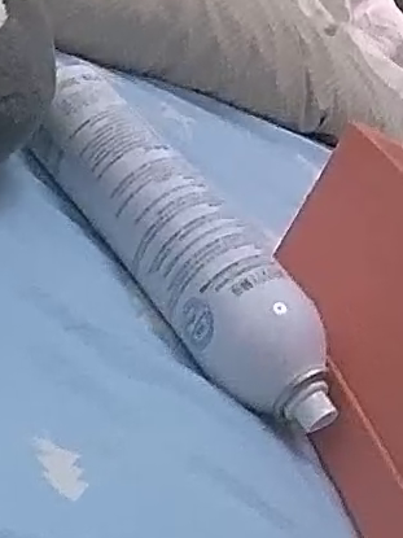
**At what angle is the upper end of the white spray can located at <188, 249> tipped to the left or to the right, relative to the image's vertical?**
38 degrees left.

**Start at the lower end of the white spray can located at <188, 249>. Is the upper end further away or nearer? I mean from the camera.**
Further away.

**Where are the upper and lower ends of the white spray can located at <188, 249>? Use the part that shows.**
<43, 79> and <321, 429>

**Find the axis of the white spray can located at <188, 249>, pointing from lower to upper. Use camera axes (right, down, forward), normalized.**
(-0.55, -0.69, 0.48)

